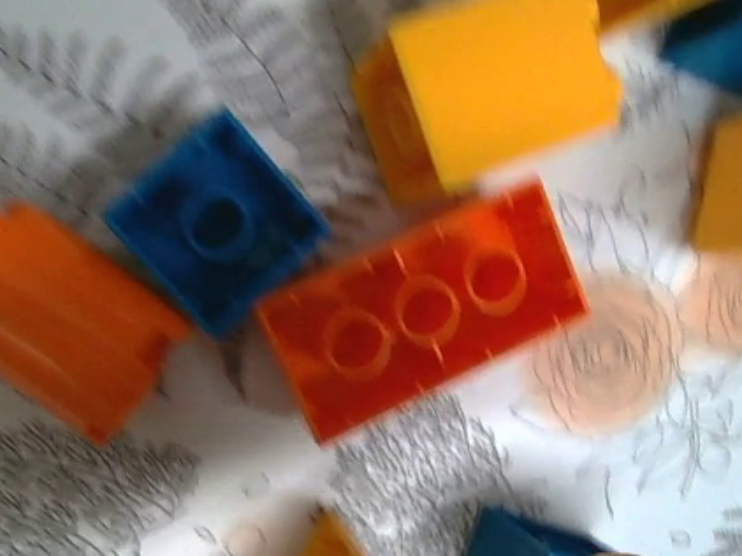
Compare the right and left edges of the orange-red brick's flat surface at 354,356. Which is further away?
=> right
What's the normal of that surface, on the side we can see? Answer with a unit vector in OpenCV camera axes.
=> [0.28, -0.07, -0.96]
